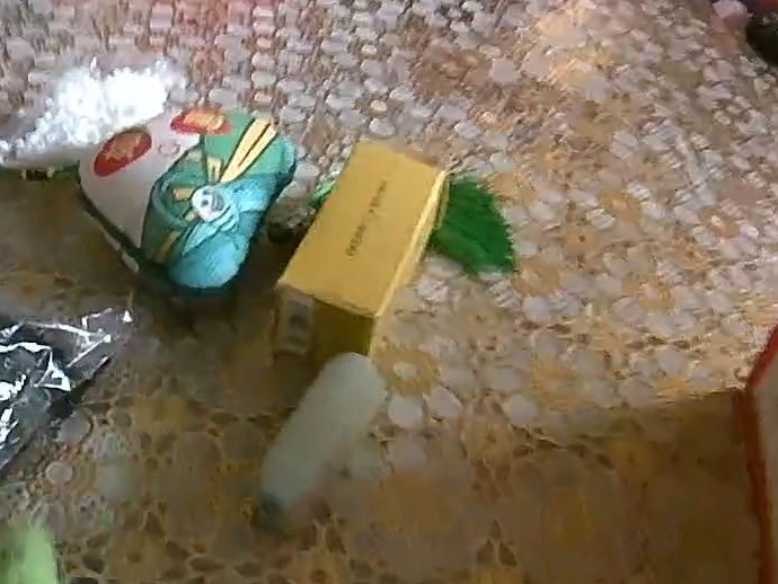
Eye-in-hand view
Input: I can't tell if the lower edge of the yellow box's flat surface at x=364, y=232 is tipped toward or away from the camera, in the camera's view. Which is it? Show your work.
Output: Normal (right, down, forward): [0.18, -0.65, -0.74]
Result: toward
